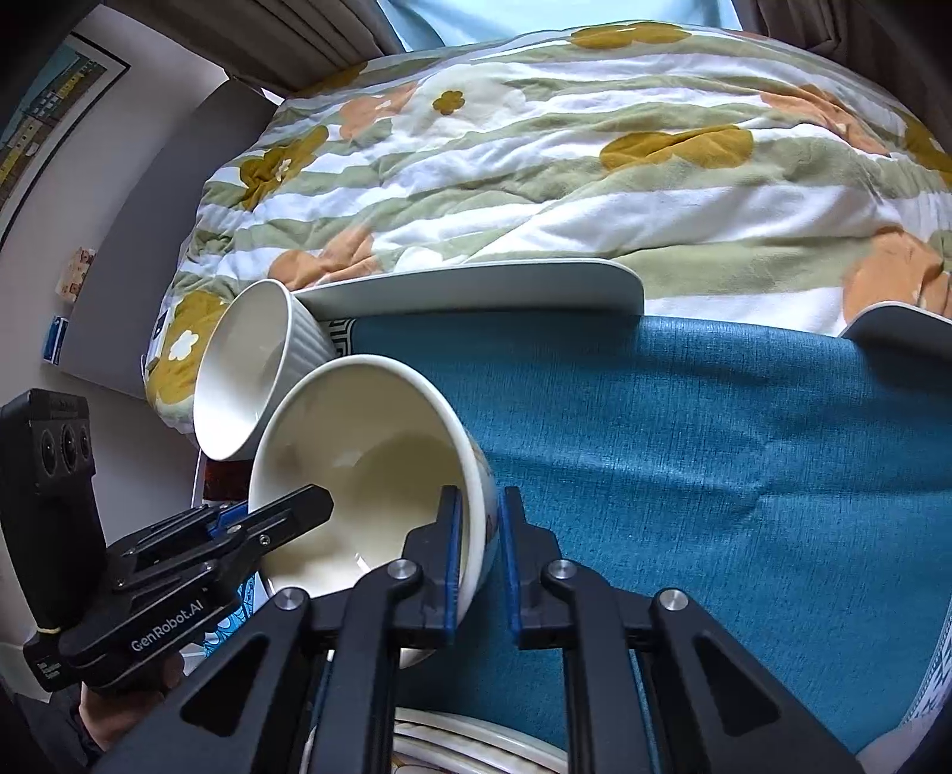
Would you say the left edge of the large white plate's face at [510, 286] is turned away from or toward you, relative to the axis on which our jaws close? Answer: away
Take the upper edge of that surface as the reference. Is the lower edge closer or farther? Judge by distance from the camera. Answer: farther
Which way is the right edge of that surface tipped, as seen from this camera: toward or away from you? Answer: toward
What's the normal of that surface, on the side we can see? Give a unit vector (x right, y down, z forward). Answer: (-0.26, 0.89, -0.38)
